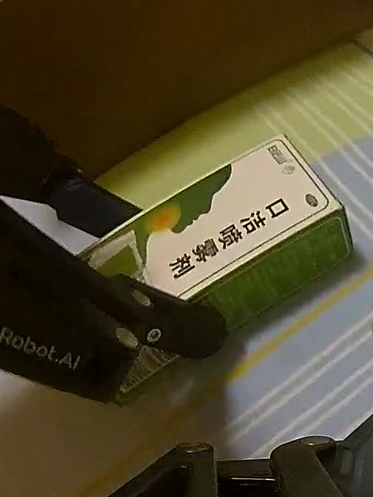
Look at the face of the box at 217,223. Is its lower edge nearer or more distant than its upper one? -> Nearer
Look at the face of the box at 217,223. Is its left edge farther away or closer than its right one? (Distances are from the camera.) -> Farther away
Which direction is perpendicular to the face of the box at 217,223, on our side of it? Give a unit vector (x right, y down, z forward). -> (-0.43, -0.59, -0.68)
